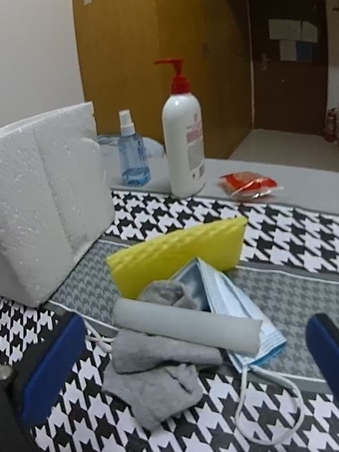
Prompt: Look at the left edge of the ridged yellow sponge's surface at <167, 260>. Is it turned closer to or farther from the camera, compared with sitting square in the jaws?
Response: Closer.

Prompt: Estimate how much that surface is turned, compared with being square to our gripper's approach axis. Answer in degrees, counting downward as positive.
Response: 22

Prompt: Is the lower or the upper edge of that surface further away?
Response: Lower.

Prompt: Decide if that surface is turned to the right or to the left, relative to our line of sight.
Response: Right.

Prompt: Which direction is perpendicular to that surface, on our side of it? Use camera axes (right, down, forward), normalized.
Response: x=0.29, y=0.52, z=-0.80

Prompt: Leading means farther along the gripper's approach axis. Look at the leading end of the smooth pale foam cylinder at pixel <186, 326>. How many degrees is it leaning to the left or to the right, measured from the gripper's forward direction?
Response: Left by 73 degrees.

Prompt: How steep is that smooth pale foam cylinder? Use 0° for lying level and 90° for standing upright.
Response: 1 degree.

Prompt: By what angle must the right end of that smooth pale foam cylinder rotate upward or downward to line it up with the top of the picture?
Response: Turn it up by 12 degrees.

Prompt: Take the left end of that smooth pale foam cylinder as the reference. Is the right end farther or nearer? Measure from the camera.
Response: Nearer.

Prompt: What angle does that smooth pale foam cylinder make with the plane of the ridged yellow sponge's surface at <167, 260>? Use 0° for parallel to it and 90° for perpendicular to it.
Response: 38 degrees.

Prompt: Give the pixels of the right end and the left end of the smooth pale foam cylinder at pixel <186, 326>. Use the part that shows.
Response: <261, 339> and <113, 308>

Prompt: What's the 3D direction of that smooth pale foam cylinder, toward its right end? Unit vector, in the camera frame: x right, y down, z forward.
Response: x=0.92, y=0.10, z=-0.37

